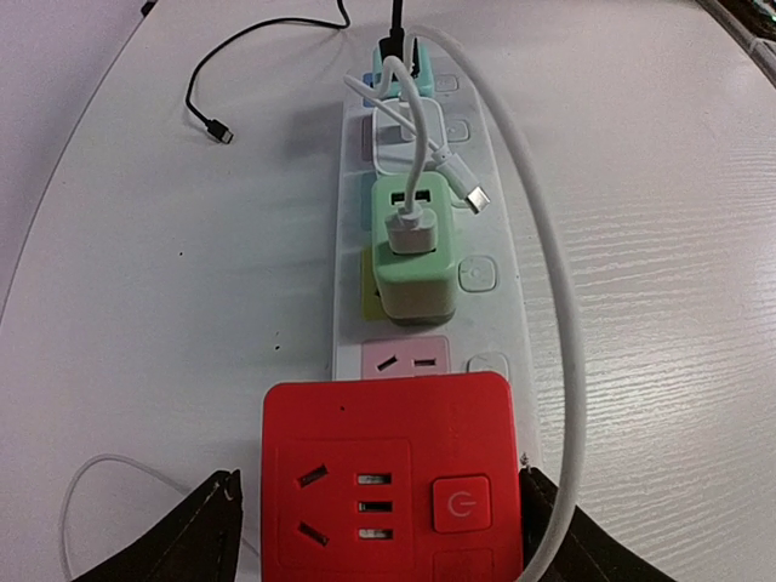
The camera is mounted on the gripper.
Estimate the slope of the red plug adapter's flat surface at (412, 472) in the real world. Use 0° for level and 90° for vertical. 0 degrees
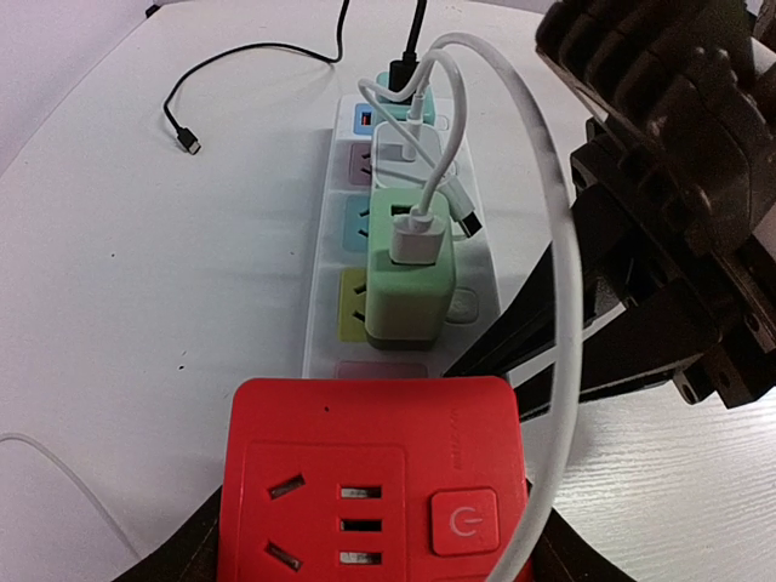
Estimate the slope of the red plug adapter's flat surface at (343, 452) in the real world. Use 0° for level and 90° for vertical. 4 degrees
